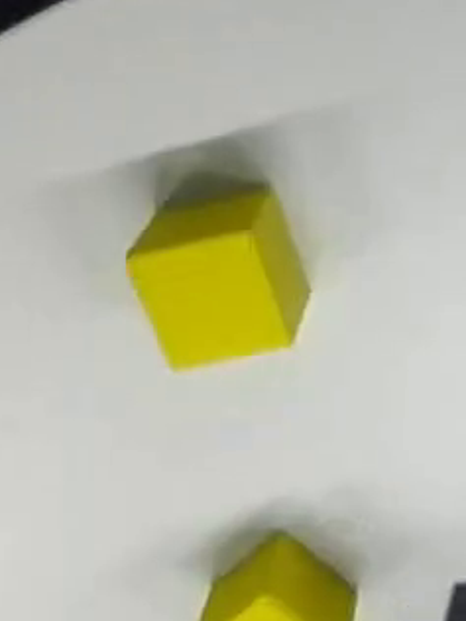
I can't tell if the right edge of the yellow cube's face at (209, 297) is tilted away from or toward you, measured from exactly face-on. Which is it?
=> Toward.
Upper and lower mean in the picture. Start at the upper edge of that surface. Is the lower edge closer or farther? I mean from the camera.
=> Farther.
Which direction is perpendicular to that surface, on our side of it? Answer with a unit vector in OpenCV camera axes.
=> [-0.21, 0.38, -0.90]
